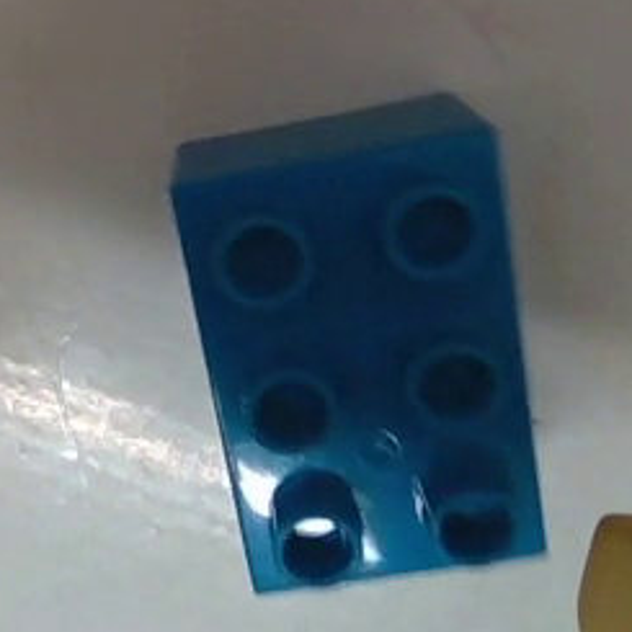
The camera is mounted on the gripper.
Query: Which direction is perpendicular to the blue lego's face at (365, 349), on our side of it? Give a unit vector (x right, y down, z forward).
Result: [0.09, 0.35, -0.93]
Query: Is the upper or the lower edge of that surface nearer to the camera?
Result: the upper edge
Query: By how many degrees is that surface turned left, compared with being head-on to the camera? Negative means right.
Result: -8
